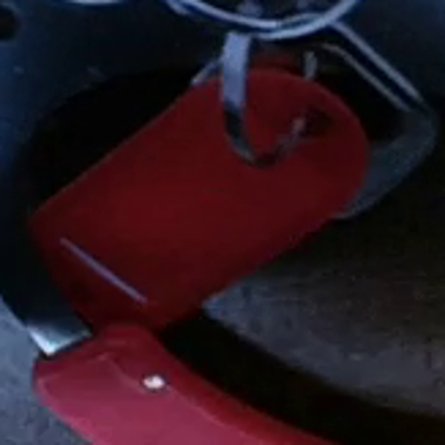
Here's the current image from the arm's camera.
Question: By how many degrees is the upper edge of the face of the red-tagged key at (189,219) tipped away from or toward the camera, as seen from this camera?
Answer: toward the camera by 31°

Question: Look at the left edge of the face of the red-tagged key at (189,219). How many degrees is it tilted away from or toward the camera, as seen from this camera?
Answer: away from the camera by 8°

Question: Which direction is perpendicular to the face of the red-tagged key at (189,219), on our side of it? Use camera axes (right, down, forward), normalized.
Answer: [-0.09, 0.51, -0.86]

